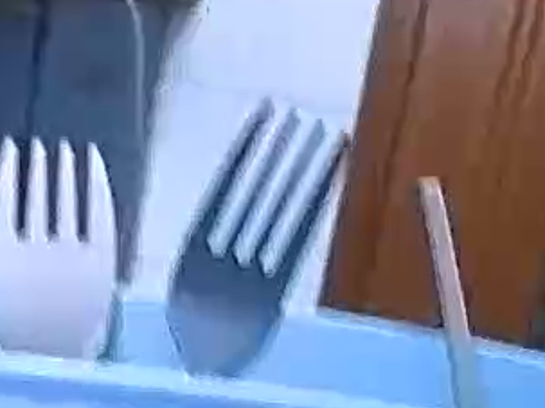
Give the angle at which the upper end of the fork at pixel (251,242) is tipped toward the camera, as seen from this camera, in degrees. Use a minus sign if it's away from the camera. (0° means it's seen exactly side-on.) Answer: 8
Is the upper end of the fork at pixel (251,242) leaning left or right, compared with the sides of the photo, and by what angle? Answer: 25 deg right.
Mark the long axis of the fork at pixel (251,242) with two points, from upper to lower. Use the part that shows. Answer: (310,114) and (192,372)
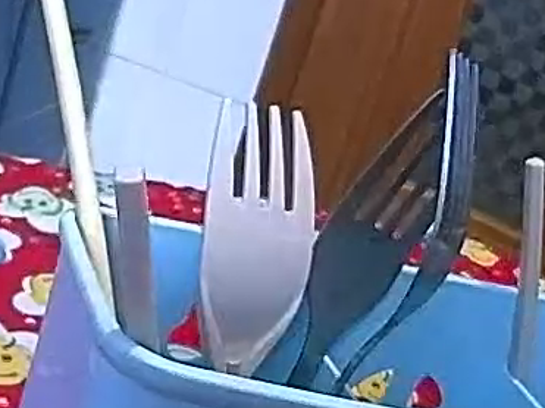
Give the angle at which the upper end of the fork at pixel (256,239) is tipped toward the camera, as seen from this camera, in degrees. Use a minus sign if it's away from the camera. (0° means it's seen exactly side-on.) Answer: 0
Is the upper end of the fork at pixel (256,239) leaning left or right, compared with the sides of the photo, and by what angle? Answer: 6 deg right.
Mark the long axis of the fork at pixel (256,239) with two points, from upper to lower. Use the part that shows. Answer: (268,103) and (241,374)
